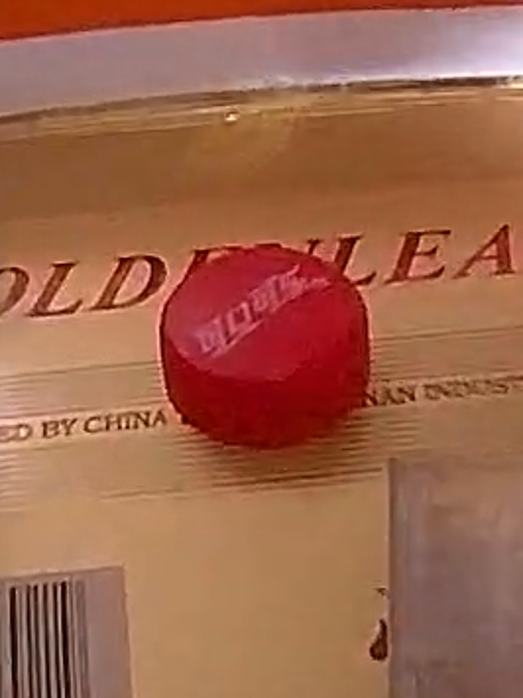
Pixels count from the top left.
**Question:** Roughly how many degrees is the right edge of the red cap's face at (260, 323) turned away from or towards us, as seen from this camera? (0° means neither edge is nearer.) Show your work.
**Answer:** Normal (right, down, forward): x=-0.06, y=-0.61, z=-0.79
Result: towards by 4°

